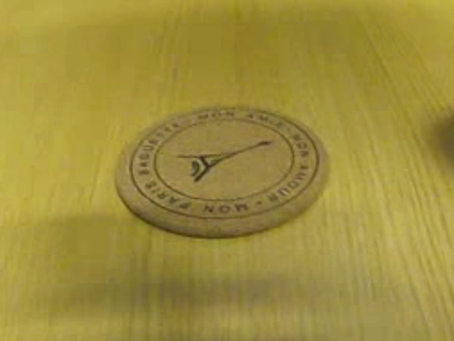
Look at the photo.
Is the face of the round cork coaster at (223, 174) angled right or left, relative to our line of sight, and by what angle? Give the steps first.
Normal (right, down, forward): (-0.02, -0.77, -0.64)
Result: Left by 3°.
